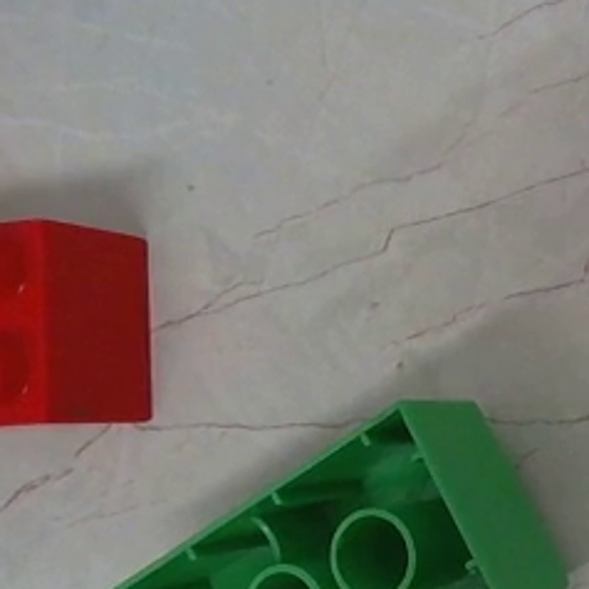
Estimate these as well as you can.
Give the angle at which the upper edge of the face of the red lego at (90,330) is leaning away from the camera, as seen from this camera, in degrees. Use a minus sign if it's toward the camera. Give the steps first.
Normal (right, down, forward): x=0.78, y=-0.09, z=-0.62
Result: 6
